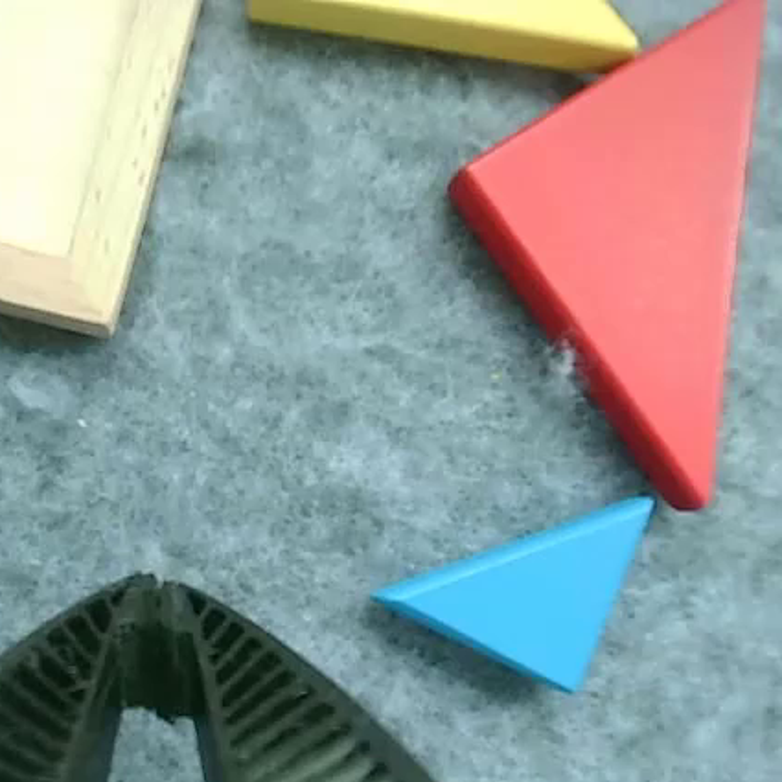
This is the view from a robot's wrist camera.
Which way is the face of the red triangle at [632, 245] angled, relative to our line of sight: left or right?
Right
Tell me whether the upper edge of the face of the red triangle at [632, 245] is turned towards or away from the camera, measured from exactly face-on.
Away
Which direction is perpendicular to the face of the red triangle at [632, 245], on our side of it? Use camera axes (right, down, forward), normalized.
[0.27, -0.21, -0.94]
